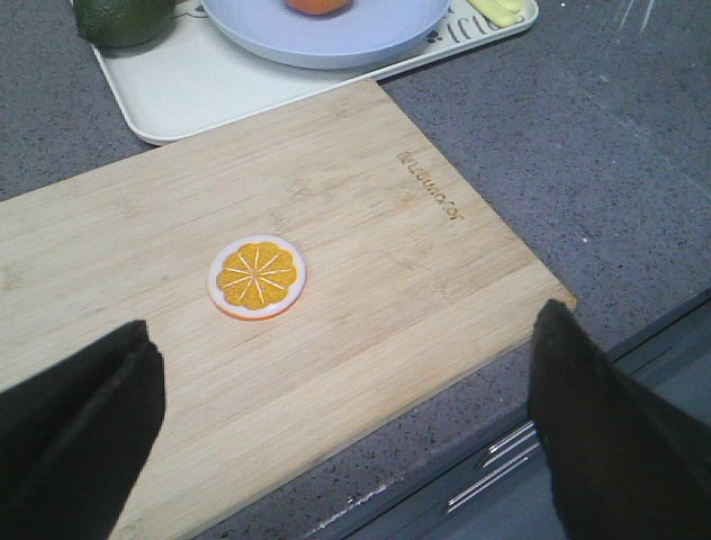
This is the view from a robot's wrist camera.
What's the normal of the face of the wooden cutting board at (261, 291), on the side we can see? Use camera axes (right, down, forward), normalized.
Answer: x=0.03, y=-0.55, z=-0.84
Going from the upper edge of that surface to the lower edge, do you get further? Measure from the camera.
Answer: no
